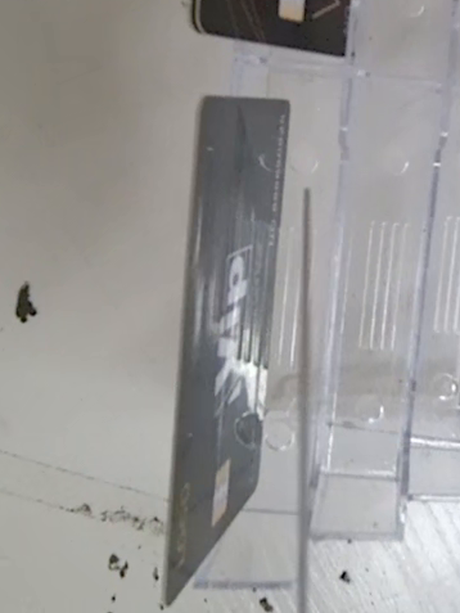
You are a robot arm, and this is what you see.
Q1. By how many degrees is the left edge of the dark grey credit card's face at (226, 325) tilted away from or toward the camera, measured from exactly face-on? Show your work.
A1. Normal (right, down, forward): x=0.81, y=0.18, z=-0.55
Result: toward by 56°

